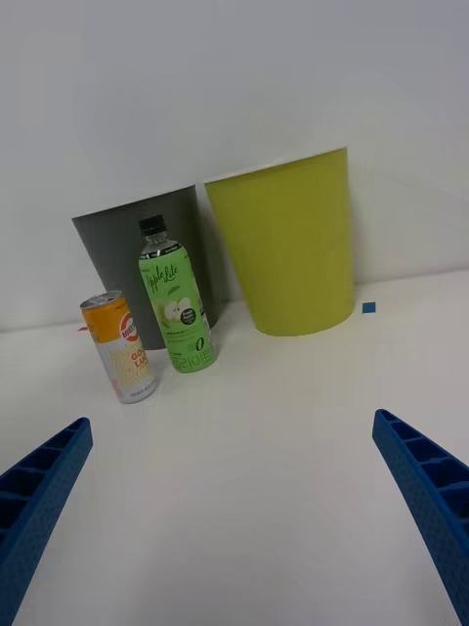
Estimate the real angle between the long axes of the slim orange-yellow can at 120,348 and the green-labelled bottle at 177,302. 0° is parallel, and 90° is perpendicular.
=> 2 degrees
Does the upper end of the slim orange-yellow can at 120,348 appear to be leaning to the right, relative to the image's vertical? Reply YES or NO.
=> NO
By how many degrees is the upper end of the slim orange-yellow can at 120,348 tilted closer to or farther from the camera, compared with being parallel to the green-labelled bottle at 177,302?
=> 0 degrees
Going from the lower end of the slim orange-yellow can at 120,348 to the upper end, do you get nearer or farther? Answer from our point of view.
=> nearer
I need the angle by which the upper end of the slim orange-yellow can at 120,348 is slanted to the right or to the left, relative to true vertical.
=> left by 1 degree
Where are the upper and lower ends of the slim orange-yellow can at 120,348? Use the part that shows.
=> 99,295 and 142,400
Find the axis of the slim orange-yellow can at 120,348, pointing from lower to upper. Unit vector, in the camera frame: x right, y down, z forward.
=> [-0.25, -0.90, -0.35]
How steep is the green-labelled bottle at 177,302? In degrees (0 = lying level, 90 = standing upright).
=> 88 degrees
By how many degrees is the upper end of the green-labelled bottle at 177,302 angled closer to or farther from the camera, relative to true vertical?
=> farther by 1 degree
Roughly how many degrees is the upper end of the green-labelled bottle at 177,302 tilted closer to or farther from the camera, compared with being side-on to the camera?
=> closer by 17 degrees
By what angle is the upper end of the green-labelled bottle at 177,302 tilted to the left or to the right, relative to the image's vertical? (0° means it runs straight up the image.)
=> left by 16 degrees
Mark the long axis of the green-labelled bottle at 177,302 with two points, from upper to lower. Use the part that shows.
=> 156,232 and 197,371
